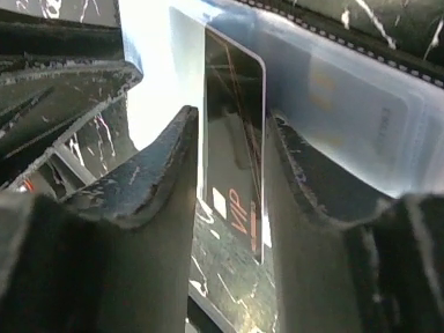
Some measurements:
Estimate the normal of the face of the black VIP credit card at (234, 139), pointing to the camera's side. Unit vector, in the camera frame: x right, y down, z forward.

x=-0.76, y=0.42, z=-0.50

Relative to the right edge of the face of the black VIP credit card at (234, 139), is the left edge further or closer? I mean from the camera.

Further.

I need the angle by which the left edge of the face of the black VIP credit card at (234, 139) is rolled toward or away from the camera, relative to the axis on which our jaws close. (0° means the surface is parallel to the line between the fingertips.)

48° away.

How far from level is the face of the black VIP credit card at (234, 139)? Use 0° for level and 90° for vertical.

5°.

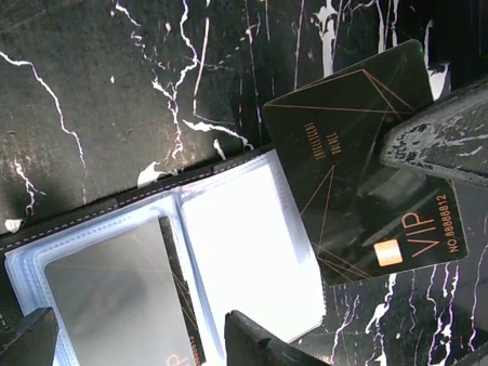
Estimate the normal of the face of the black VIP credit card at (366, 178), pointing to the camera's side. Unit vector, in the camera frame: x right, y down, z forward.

x=-0.11, y=0.31, z=-0.94

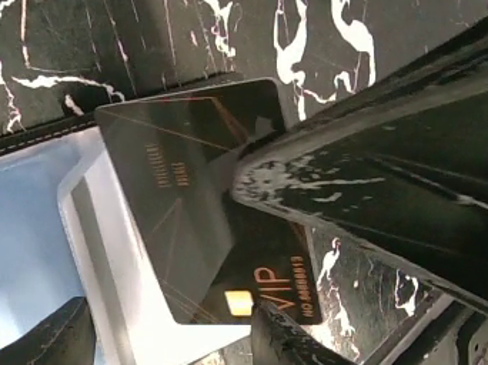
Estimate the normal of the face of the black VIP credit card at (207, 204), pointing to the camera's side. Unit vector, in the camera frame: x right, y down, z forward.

x=-0.19, y=0.49, z=-0.85

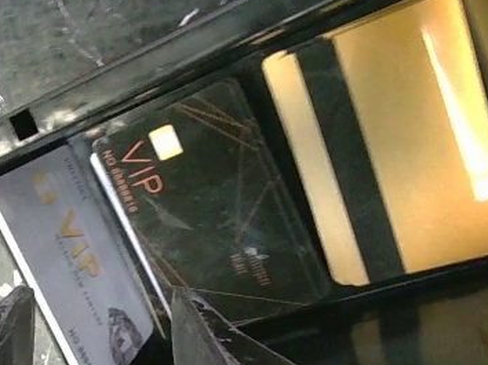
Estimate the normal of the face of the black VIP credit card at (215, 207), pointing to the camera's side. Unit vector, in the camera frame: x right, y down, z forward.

x=-0.08, y=0.26, z=-0.96

